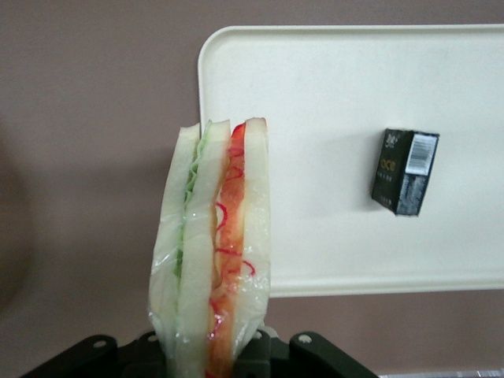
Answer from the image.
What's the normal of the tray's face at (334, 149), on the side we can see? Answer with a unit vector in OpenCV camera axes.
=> (0.03, 0.23, -0.97)
